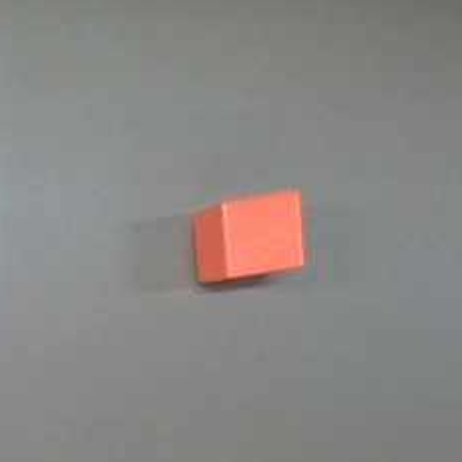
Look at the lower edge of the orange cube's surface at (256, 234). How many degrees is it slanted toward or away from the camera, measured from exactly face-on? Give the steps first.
Normal (right, down, forward): (0.38, -0.05, -0.93)
Result: 2° toward
